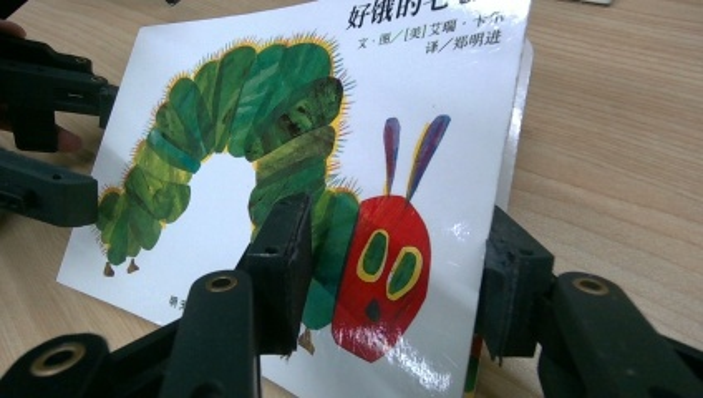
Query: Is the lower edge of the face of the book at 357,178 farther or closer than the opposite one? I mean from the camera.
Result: Closer
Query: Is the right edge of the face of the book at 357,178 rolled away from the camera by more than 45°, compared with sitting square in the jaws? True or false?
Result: False
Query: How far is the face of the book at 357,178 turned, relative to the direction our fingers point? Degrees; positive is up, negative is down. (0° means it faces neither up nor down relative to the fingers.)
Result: 29
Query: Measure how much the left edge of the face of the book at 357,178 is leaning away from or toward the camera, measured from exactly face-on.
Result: 27° away
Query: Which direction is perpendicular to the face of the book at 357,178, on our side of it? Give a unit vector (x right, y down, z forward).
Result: [-0.46, -0.17, -0.87]
